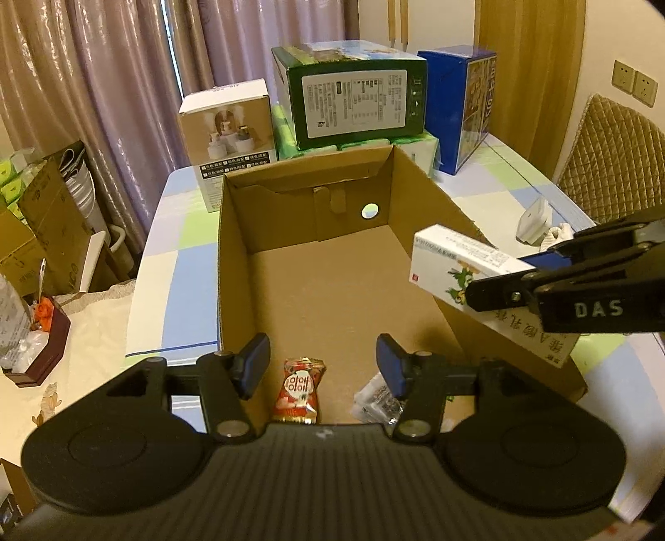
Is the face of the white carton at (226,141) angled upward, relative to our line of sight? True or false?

False

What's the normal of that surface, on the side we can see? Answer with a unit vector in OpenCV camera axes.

x=0.24, y=0.70, z=-0.67

